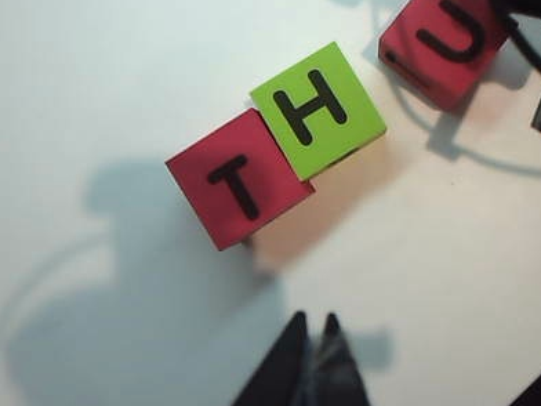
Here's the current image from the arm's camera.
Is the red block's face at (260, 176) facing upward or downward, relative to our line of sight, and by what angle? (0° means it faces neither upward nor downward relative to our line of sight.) 0 degrees.
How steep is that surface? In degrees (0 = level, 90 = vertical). 0 degrees.
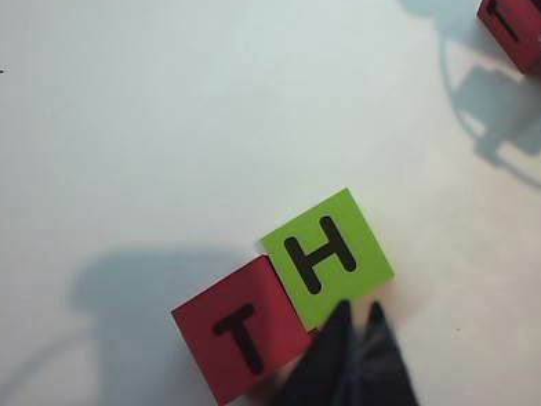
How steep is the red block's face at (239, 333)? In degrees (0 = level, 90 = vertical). 1 degree.
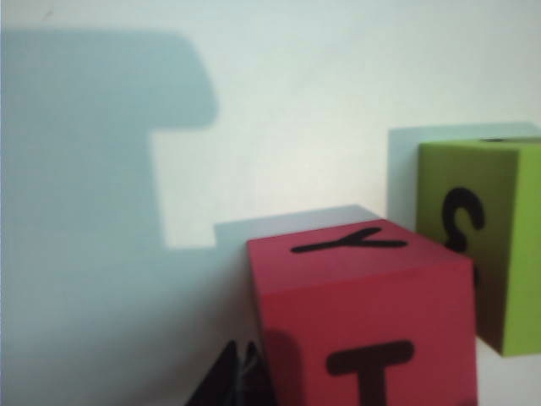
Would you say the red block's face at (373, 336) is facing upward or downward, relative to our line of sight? Downward.
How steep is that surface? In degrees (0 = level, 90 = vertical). 2 degrees.
